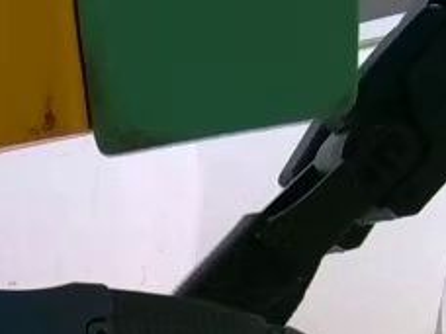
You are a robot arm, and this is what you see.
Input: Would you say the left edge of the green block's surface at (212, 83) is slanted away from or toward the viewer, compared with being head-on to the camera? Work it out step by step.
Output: Normal (right, down, forward): (0.25, 0.04, -0.97)
Result: toward
